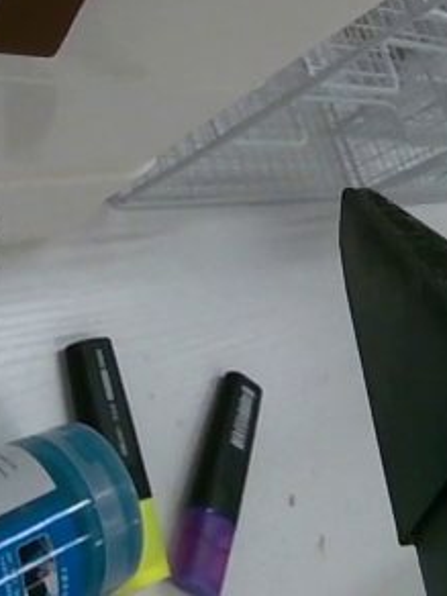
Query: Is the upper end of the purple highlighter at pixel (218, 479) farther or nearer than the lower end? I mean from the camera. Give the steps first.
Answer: Ends: upper (243, 374); lower (191, 594)
Axis, lower to upper (right, down, forward): (0.23, -0.80, 0.55)
Result: Farther
